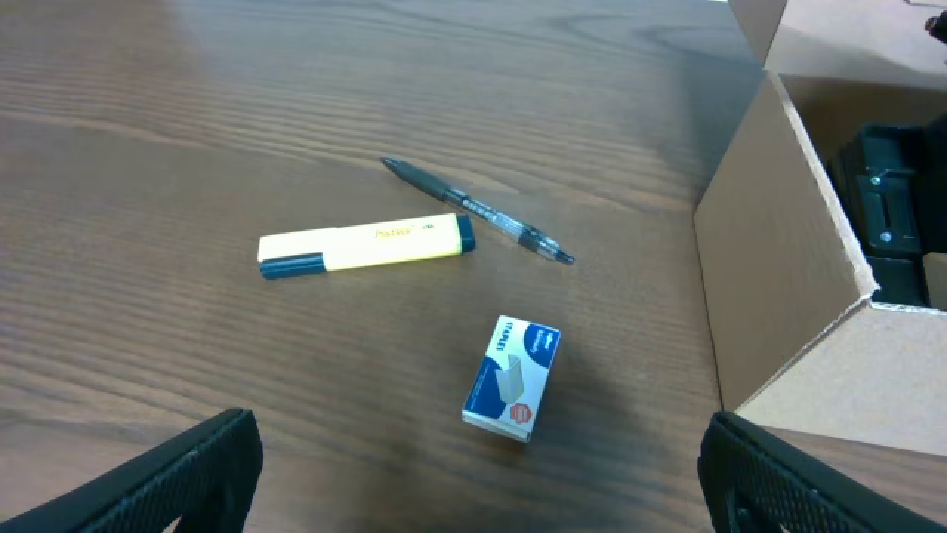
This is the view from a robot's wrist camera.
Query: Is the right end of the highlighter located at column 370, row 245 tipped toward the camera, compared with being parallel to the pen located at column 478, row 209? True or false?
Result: False.
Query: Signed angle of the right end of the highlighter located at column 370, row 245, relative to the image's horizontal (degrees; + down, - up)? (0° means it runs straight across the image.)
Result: -8
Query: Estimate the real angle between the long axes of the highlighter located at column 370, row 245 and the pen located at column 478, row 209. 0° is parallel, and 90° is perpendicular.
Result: 48°.
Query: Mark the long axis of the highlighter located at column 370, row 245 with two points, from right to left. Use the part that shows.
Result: column 473, row 231 and column 258, row 260
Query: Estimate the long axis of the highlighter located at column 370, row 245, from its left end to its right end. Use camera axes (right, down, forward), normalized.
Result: (0.98, -0.14, 0.15)
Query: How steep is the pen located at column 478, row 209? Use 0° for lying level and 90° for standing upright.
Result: 0°.
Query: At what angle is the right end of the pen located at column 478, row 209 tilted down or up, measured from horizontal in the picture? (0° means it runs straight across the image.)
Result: Down by 28°.
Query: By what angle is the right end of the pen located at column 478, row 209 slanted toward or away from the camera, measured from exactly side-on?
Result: Toward the camera by 25°.
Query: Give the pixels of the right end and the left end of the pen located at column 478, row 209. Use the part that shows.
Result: column 573, row 260 and column 381, row 158
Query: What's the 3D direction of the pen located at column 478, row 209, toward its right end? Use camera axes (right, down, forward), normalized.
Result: (0.81, 0.47, -0.36)
